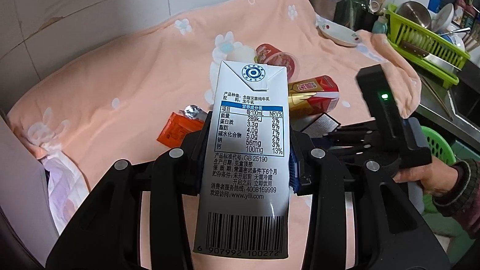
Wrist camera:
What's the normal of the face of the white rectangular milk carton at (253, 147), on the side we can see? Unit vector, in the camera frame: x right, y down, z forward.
[0.02, -0.25, -0.97]
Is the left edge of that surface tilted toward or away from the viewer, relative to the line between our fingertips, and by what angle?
Toward by 2 degrees
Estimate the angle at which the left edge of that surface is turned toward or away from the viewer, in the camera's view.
Toward by 5 degrees
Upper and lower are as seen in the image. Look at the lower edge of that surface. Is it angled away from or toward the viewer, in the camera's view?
Toward
